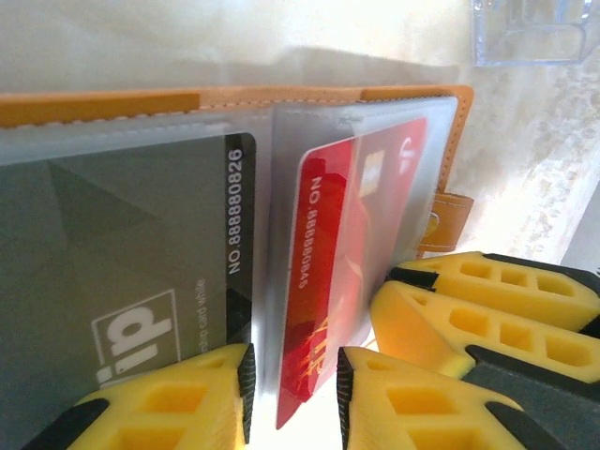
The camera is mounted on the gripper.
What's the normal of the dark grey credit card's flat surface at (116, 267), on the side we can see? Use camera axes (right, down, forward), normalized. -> [0.69, 0.37, -0.62]
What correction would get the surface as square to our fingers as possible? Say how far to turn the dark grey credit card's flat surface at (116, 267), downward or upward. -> Turn it 5° upward
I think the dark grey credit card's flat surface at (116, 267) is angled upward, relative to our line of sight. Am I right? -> No
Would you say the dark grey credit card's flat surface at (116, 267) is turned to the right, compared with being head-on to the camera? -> Yes
